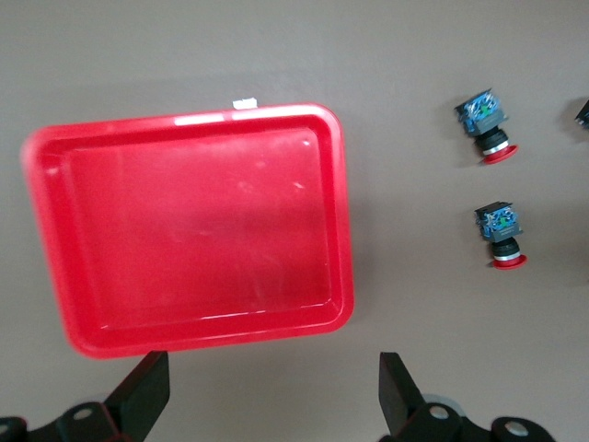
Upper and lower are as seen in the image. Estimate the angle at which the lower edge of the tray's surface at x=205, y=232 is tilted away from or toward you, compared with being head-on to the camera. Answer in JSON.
{"direction": "away", "degrees": 15}
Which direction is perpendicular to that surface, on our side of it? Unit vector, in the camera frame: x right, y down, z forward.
x=0.06, y=0.22, z=-0.97
